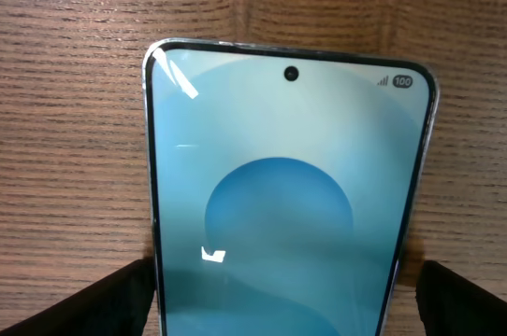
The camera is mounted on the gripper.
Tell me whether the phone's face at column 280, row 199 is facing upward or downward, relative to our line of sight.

down

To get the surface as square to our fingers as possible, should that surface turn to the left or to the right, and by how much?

turn it 2 degrees left

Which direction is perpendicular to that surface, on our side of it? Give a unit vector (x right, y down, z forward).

x=-0.09, y=0.31, z=-0.95

